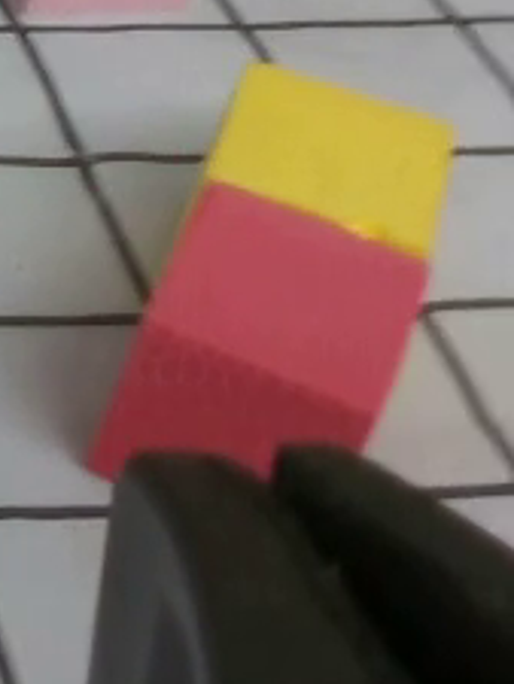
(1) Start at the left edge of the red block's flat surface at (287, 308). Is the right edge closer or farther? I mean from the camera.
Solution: Farther.
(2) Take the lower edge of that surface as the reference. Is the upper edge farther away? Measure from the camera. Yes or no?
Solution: Yes.
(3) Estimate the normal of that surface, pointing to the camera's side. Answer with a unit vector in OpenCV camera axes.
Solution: [0.30, -0.64, -0.71]
